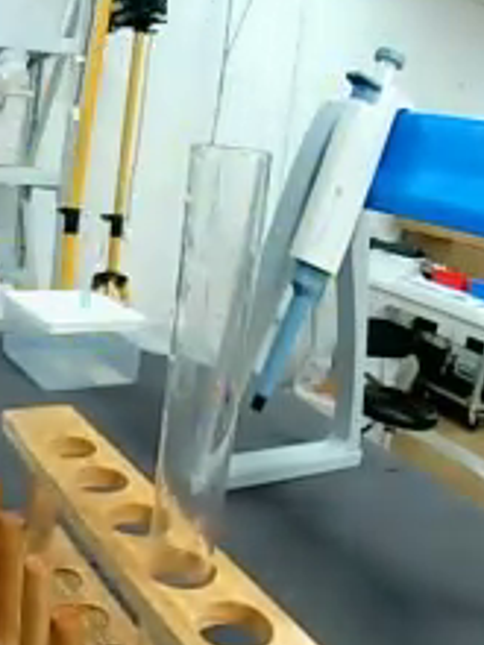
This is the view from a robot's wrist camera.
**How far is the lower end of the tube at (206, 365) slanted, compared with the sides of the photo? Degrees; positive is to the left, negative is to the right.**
6

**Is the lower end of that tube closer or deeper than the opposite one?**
Deeper

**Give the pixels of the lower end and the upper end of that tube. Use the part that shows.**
(179, 584) and (228, 147)

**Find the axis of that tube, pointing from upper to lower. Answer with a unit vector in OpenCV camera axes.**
(-0.12, 0.96, 0.24)

